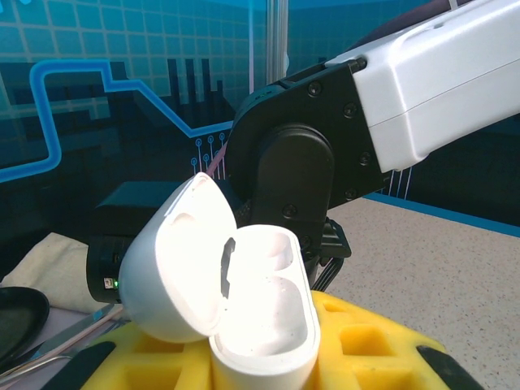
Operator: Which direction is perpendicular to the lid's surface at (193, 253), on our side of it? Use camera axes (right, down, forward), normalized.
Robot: (0.88, -0.45, -0.17)
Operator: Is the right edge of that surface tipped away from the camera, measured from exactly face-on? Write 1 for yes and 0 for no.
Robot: 1
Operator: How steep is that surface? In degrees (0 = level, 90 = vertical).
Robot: 60°.
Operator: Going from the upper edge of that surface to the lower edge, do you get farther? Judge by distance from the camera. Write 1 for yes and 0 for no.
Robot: 0
